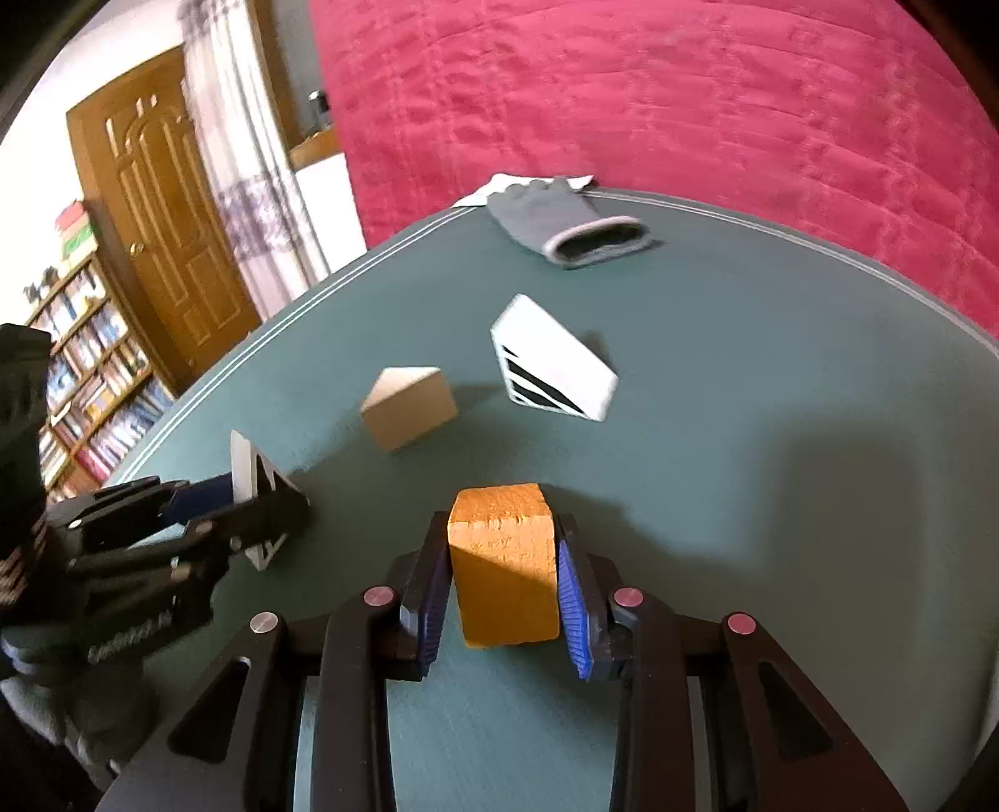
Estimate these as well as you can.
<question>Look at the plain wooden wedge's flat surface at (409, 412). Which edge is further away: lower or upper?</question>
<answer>the lower edge</answer>
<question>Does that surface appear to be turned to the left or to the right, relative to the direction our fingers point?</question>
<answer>to the right</answer>
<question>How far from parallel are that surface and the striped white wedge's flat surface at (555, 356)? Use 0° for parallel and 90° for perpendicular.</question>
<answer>54 deg</answer>
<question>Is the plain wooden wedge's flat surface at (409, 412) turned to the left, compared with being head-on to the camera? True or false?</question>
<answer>false</answer>
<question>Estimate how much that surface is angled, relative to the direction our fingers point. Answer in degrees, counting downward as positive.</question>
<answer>29</answer>
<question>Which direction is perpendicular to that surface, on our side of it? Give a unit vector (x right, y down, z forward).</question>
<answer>[0.48, 0.58, -0.66]</answer>
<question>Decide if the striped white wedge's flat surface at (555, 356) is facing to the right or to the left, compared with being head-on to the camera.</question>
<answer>to the right</answer>
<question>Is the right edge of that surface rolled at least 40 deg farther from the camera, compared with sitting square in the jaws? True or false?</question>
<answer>false</answer>
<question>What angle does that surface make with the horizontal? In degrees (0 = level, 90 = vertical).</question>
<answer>44 deg</answer>
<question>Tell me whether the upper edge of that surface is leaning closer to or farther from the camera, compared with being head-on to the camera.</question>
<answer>farther from the camera</answer>
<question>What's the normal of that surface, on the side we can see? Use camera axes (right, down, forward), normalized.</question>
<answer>[0.46, -0.31, -0.83]</answer>
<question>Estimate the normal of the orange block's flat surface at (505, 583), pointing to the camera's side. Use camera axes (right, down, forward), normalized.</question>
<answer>[-0.02, 0.01, -1.00]</answer>
